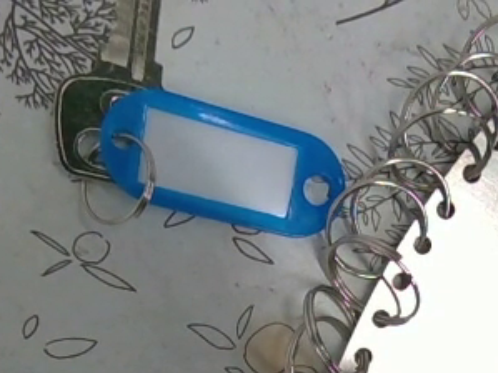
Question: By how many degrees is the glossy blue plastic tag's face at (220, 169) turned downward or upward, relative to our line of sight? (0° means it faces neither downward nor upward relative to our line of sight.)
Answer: 8 degrees upward

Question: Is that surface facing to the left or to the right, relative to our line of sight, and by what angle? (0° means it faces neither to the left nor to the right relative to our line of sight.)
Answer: 2 degrees to the right

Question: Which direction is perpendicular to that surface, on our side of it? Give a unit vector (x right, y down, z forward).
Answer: (0.08, -0.12, -0.99)

